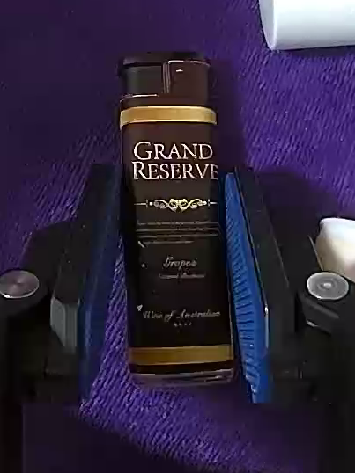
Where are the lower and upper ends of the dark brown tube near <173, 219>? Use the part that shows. <188, 384> and <160, 54>
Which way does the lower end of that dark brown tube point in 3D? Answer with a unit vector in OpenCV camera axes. [0.08, 0.99, -0.10]
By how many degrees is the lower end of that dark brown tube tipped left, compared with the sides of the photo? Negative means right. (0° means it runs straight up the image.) -5
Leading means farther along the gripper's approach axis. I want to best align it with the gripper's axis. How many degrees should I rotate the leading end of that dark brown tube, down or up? turn it 49 deg down
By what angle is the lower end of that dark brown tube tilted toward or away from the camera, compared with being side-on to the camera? 8 deg toward the camera
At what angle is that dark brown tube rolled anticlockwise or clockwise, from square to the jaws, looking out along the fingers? 6 deg anticlockwise
